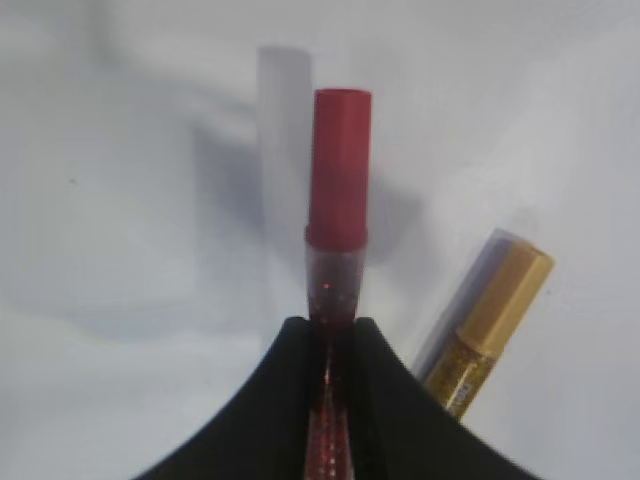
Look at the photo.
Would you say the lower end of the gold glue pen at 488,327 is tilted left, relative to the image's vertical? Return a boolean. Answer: True
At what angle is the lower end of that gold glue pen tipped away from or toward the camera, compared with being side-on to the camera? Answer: Away by 17 degrees.
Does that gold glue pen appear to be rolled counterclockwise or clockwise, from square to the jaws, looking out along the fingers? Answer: Clockwise.
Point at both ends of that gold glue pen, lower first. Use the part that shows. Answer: 440,406 and 538,248
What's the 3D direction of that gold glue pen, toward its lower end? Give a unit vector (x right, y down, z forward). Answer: (-0.42, 0.86, 0.30)
